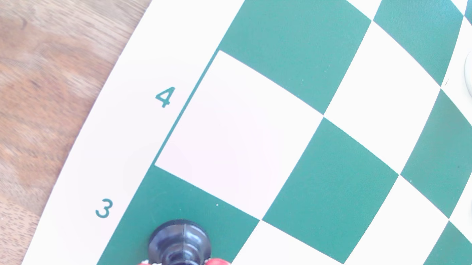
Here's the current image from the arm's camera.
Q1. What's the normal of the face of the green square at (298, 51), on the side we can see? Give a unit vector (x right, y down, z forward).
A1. [0.19, 0.19, -0.96]

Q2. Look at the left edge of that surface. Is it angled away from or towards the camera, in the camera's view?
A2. towards

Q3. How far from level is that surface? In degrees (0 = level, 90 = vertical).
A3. 1°

